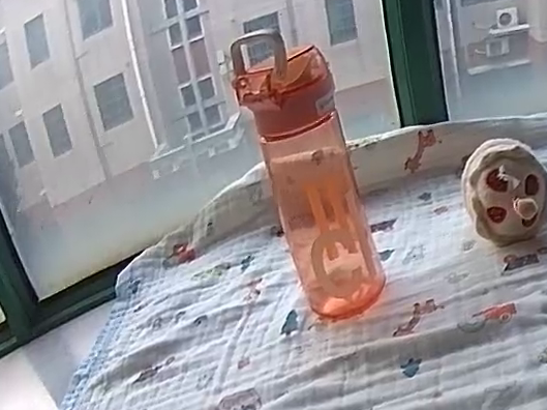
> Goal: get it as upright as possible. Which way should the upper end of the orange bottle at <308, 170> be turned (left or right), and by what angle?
turn it 1 degree left
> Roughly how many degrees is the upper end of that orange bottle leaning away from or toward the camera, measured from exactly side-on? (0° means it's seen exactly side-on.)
18 degrees toward
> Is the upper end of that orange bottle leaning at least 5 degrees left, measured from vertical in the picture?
yes
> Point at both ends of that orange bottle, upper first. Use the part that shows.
<276, 23> and <354, 314>
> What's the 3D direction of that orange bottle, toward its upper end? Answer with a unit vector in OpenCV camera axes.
[-0.33, -0.89, -0.32]
